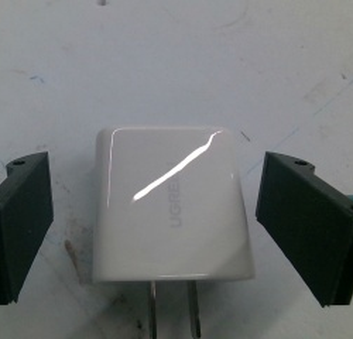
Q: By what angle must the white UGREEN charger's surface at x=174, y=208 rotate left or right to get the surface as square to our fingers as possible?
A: Turn it 3° left.
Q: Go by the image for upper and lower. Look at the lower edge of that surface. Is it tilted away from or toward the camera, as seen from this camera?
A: Toward the camera.
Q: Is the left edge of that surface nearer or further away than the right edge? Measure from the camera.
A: Nearer.
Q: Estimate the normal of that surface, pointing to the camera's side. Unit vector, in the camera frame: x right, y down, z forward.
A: [0.18, -0.38, -0.91]
